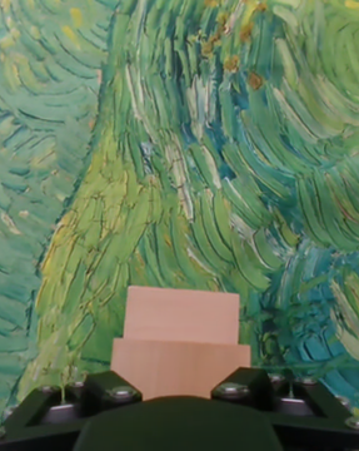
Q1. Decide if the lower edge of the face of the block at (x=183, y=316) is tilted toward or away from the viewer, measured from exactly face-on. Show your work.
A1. Normal (right, down, forward): [0.06, -0.35, -0.93]
Result: Toward

